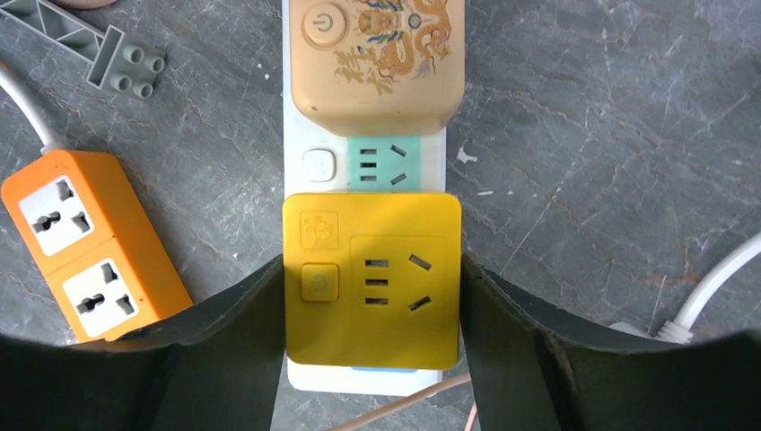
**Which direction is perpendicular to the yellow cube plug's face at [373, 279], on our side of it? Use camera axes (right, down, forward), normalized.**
(-0.07, 0.06, -1.00)

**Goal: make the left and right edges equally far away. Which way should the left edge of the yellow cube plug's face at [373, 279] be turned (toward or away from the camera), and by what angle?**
Turn it 5 degrees toward the camera

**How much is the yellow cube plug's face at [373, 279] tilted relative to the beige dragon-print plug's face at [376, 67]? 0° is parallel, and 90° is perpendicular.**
2 degrees

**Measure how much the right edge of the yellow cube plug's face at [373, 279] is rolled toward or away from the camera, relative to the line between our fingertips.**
4 degrees toward

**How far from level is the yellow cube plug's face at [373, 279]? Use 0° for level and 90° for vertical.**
2 degrees

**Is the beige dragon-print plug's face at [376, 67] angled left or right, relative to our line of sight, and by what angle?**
5 degrees left

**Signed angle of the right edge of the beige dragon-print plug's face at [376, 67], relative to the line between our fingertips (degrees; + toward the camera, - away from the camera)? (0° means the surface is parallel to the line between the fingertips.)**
5

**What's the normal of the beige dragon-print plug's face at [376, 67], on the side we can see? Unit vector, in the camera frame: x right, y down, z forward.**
(-0.08, 0.09, -0.99)

